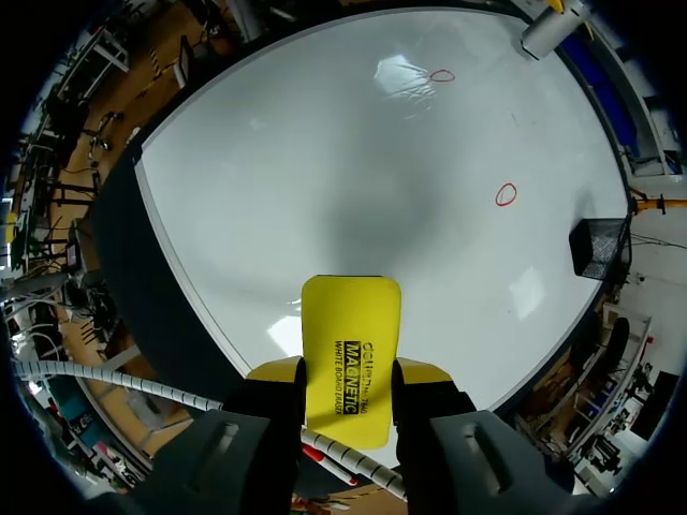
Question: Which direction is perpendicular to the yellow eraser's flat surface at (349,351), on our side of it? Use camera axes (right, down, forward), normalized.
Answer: (0.00, -0.15, -0.99)

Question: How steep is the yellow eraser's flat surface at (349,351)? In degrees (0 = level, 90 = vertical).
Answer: 14 degrees.

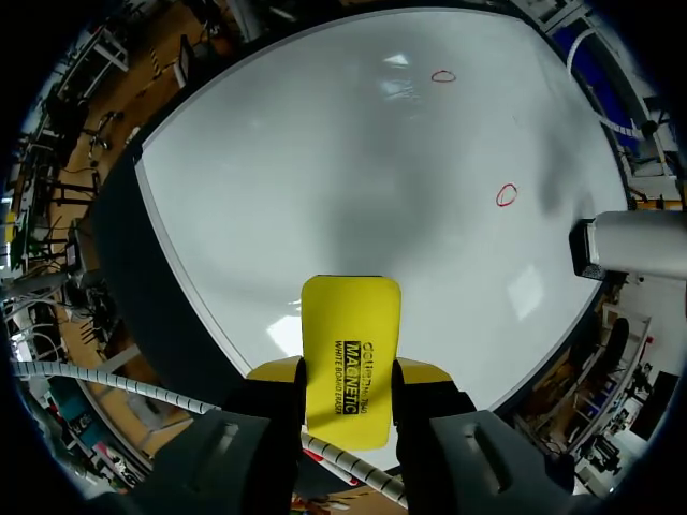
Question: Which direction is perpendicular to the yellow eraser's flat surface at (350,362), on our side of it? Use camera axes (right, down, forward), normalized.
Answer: (-0.04, -0.04, -1.00)

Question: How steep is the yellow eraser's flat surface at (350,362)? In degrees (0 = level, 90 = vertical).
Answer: 8 degrees.

